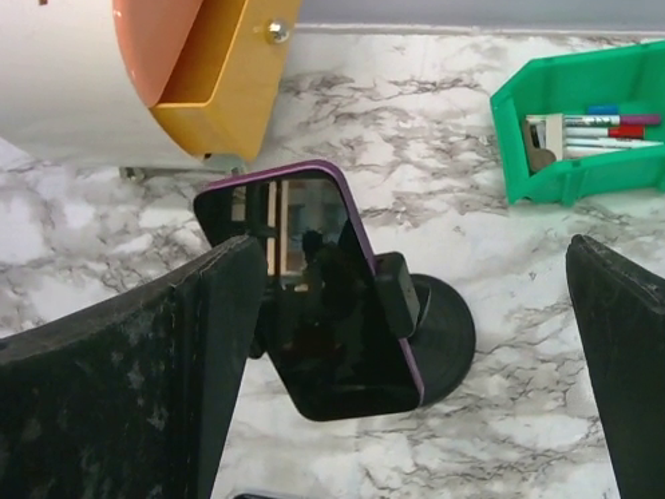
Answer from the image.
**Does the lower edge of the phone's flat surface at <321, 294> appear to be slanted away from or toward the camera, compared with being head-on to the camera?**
Away from the camera

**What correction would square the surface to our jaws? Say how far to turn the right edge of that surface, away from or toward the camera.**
Turn it away from the camera by 4 deg

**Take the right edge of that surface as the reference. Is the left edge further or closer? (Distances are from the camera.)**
Further

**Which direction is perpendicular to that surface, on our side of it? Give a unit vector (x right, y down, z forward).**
(-0.23, 0.56, -0.80)

